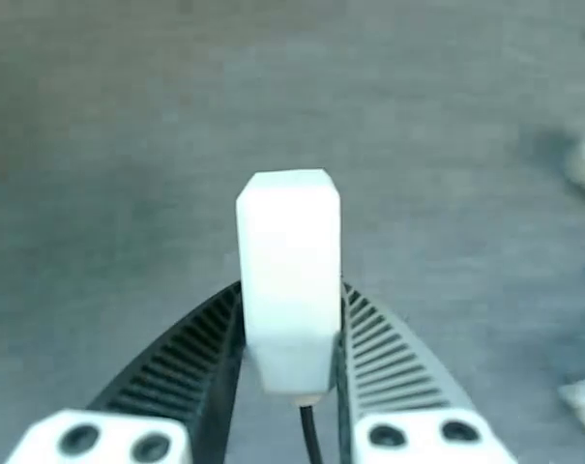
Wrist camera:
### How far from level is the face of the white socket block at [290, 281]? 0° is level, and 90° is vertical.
19 degrees

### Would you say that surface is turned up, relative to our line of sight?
No

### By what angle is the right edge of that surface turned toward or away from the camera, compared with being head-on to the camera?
Toward by 4 degrees

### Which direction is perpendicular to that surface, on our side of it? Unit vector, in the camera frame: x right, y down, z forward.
(-0.05, 0.28, -0.96)

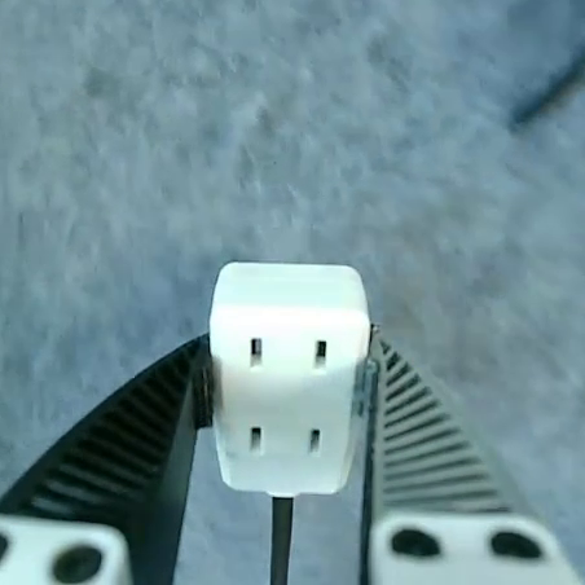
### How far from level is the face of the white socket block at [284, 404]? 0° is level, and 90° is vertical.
4 degrees

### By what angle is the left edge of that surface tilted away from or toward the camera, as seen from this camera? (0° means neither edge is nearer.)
0 degrees

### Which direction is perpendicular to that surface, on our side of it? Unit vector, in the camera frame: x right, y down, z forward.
(0.02, 0.49, -0.87)

